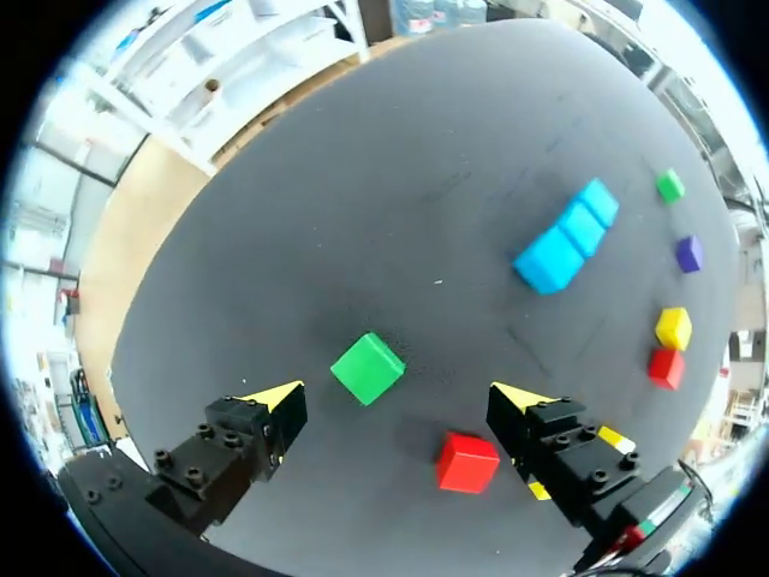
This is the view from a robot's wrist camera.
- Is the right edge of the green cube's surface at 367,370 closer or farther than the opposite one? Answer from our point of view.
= closer
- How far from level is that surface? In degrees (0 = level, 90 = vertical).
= 2 degrees
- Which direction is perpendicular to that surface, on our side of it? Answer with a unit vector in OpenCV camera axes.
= (-0.10, -0.16, -0.98)
